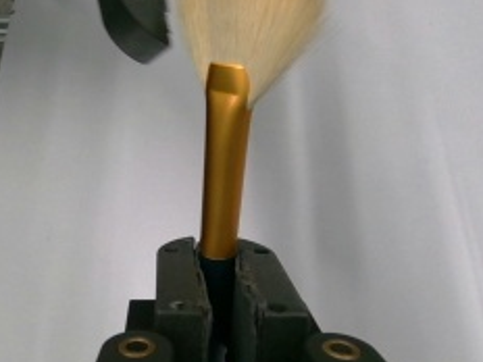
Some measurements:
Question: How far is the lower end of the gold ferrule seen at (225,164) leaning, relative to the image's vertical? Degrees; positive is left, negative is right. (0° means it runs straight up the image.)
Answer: 4

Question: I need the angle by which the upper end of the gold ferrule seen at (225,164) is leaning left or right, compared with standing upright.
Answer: 7 degrees left.

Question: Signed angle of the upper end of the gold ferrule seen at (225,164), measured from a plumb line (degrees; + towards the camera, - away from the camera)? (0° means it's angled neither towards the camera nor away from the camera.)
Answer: -37

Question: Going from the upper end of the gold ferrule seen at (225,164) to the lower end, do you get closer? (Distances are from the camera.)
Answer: No.

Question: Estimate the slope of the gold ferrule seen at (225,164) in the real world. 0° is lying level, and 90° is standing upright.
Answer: 53 degrees.

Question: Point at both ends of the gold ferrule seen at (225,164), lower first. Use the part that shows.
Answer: (219,258) and (231,63)

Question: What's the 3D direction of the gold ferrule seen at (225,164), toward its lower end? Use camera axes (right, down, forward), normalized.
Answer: (-0.07, 0.93, 0.36)

